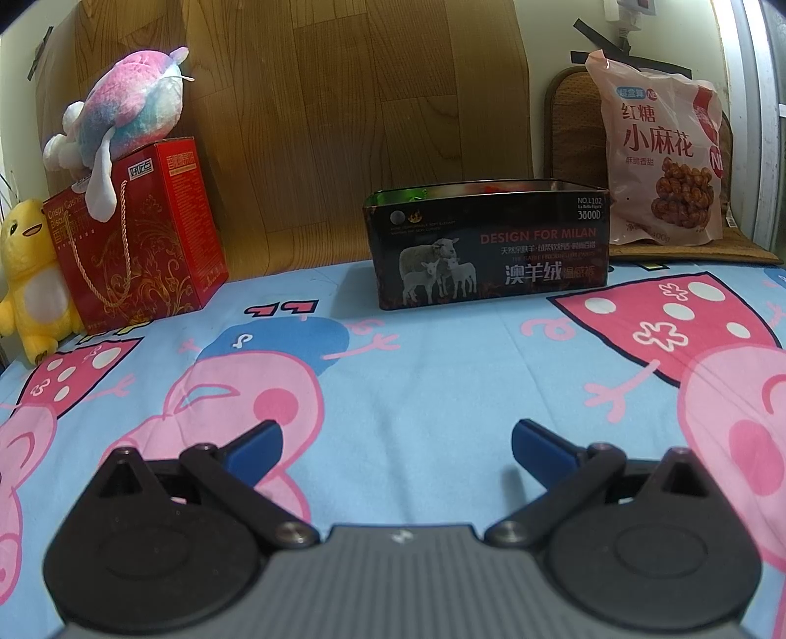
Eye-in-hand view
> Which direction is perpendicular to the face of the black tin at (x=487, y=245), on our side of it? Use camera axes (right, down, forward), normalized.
x=-0.01, y=0.42, z=-0.91
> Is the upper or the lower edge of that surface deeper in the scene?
The lower edge
